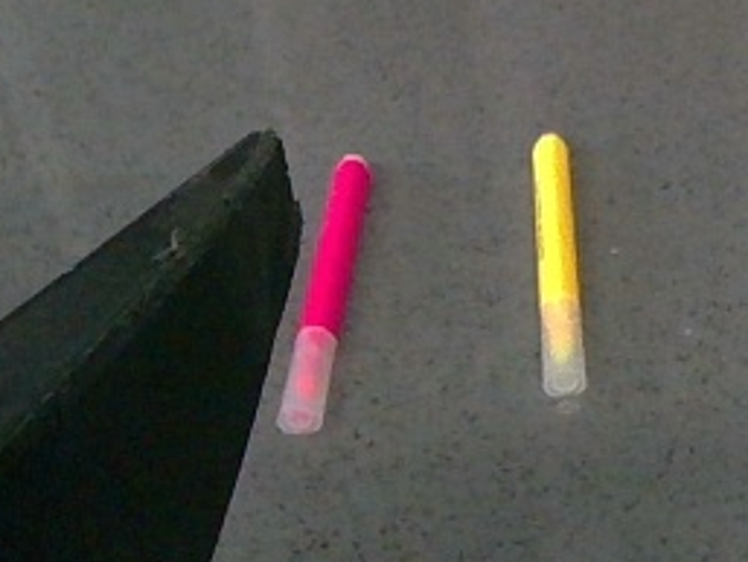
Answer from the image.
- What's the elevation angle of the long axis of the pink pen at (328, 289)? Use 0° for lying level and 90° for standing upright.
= 2 degrees
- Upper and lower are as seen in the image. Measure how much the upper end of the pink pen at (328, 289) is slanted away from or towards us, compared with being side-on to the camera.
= away from us by 42 degrees
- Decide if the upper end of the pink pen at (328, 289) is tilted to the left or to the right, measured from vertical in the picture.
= to the right
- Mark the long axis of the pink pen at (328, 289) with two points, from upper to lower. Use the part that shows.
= (357, 156) and (297, 433)
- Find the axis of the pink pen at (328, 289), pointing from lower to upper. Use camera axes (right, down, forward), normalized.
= x=0.11, y=-0.74, z=0.66
